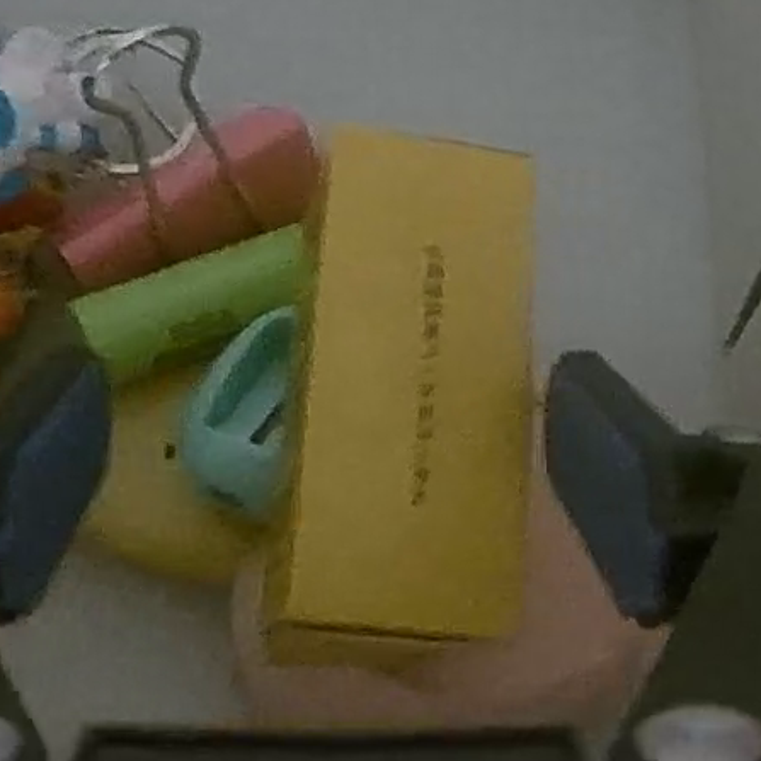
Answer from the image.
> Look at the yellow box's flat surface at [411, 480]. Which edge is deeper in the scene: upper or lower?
Upper.
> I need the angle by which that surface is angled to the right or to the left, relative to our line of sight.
Right by 15°.
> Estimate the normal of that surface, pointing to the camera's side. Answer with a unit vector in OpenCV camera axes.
x=0.23, y=-0.24, z=-0.94
